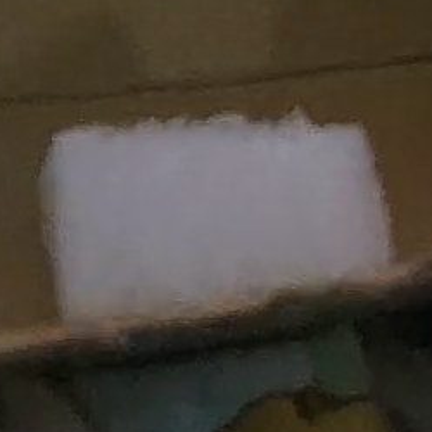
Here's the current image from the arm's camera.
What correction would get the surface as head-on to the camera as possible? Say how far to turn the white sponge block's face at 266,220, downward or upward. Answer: turn it 16° down
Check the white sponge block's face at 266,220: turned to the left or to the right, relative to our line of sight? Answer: right
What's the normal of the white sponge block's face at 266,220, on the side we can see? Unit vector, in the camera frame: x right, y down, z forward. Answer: [0.31, -0.26, -0.91]
